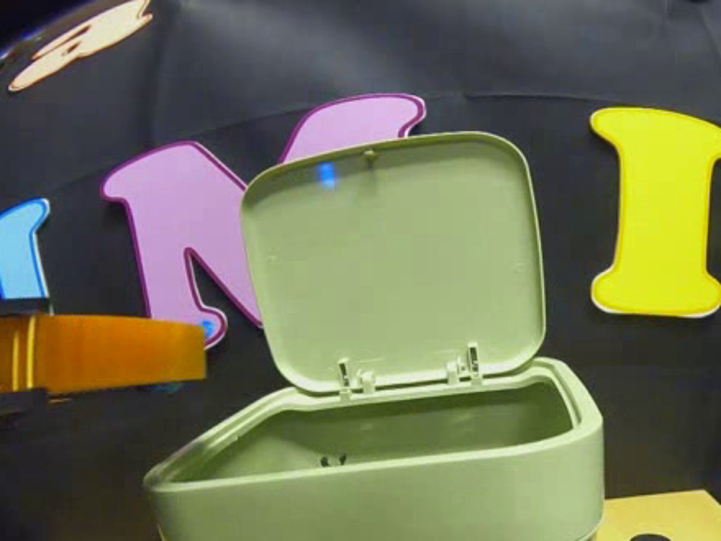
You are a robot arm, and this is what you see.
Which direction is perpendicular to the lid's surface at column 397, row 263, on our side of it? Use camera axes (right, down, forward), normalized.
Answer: [-0.23, 0.01, -0.97]
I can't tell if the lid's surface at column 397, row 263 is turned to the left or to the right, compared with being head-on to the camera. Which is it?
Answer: To the left.
